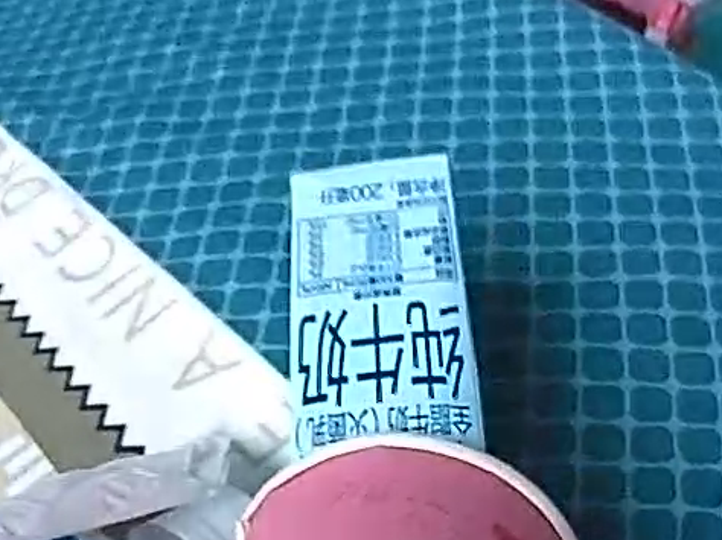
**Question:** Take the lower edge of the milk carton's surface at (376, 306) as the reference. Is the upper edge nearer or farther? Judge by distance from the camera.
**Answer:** Farther.

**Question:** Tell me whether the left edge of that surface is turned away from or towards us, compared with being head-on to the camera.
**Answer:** Away.

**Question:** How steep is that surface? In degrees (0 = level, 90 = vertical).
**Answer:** 1°.

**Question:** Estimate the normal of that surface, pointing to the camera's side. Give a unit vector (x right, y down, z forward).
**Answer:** x=-0.16, y=-0.65, z=-0.74

